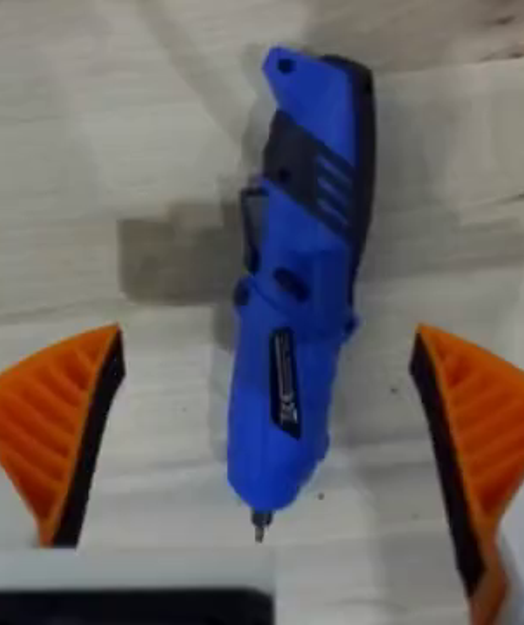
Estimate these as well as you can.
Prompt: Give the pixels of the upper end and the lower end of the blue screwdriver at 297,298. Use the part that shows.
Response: 333,53 and 261,541

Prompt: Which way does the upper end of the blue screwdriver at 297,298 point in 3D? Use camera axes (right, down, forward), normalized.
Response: x=0.13, y=-0.95, z=-0.29

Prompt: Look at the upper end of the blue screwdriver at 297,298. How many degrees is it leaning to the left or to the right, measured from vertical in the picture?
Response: right by 8 degrees

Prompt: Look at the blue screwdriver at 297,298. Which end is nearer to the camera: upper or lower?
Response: upper

